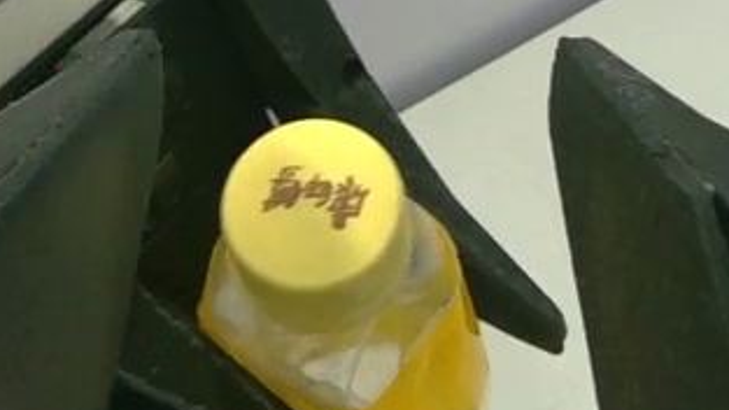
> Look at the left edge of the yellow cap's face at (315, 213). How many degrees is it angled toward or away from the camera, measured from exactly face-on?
7 degrees away
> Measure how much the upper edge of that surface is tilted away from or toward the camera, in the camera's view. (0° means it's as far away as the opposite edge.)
20 degrees away
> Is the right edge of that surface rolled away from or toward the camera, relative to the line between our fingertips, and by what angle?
4 degrees toward
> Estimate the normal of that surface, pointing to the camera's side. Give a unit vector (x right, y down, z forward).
x=-0.08, y=-0.34, z=-0.94
